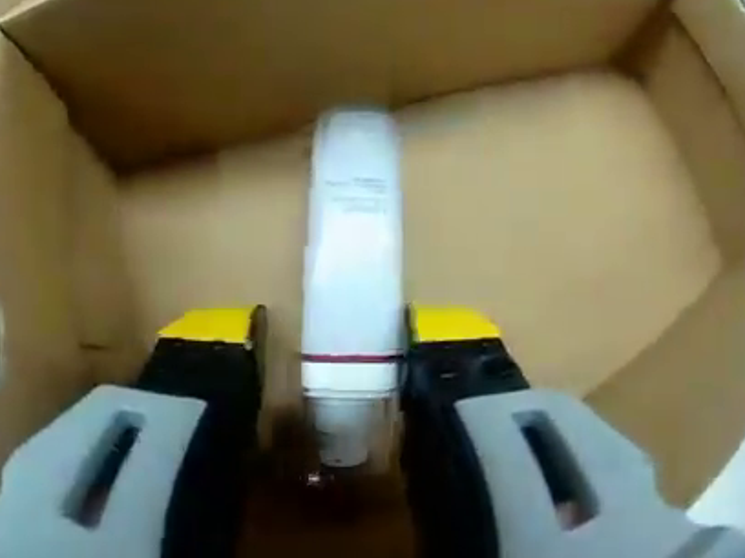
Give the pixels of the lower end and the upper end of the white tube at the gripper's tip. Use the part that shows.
<345, 472> and <356, 110>
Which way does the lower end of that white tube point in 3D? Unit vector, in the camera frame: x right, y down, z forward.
(0.00, 0.98, -0.20)
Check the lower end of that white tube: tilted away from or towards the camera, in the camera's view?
Towards.
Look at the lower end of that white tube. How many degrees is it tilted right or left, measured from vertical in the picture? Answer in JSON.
{"direction": "left", "degrees": 2}
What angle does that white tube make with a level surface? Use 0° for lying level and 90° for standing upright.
3 deg.
